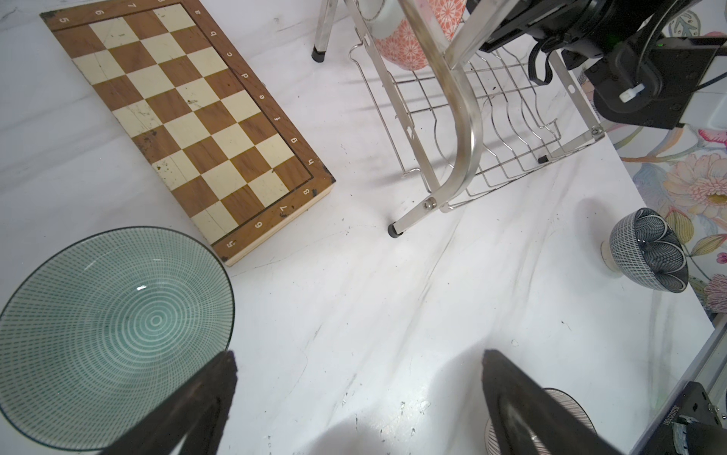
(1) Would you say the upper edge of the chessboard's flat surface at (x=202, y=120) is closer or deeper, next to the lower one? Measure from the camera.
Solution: deeper
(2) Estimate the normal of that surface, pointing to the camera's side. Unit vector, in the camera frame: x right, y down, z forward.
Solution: (0.34, -0.26, -0.90)
